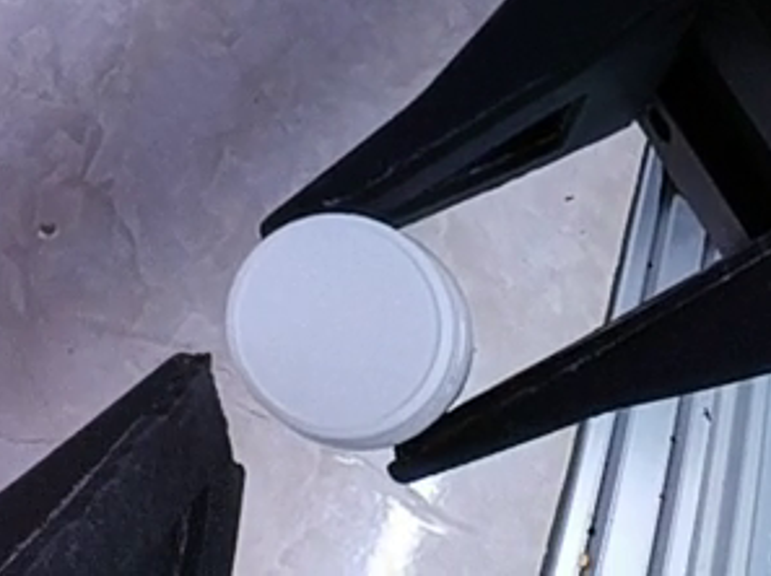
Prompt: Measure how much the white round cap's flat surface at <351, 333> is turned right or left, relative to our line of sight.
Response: left by 5°

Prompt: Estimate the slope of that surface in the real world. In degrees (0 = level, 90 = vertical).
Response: 29°

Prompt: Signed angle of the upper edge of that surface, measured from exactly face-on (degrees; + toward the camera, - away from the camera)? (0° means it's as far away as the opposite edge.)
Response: -3

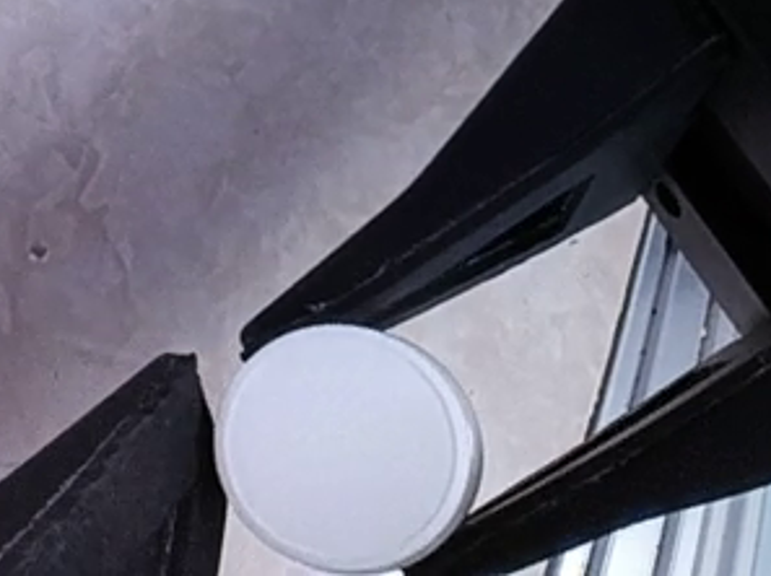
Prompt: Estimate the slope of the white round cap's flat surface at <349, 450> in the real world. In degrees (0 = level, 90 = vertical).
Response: 29°

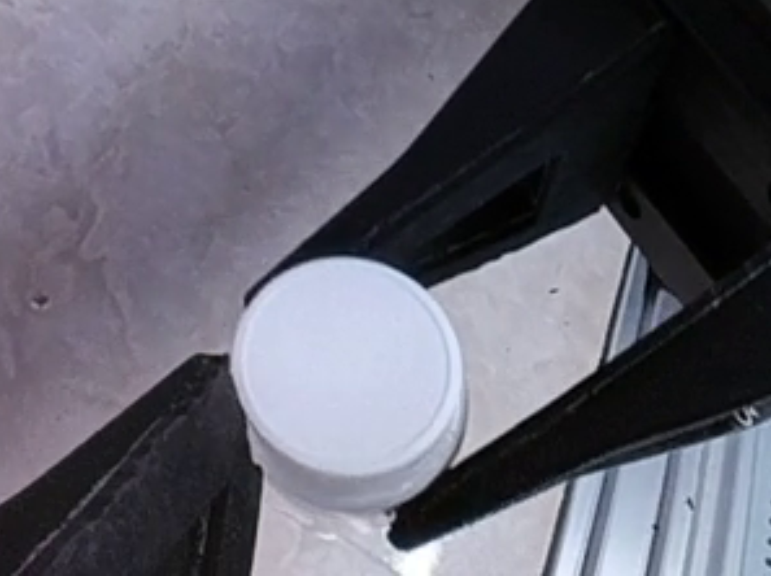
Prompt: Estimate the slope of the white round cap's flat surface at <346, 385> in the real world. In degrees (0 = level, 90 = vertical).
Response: 25°

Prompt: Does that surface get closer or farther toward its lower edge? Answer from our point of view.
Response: closer

